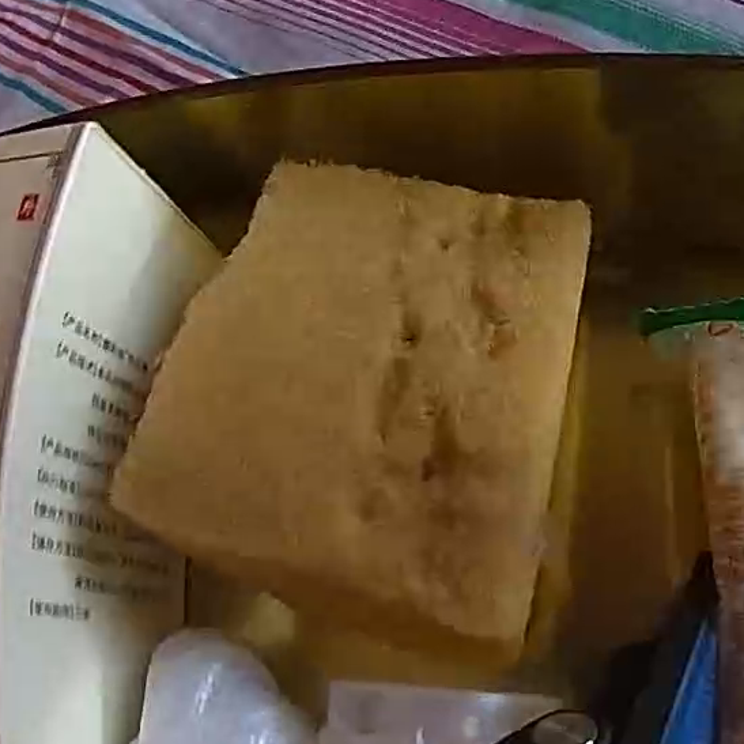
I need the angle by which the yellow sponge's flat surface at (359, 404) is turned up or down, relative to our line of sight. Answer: up by 23 degrees
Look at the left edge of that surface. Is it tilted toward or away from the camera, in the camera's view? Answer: away
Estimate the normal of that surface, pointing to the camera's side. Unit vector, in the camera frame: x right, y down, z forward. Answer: (-0.12, -0.42, -0.90)
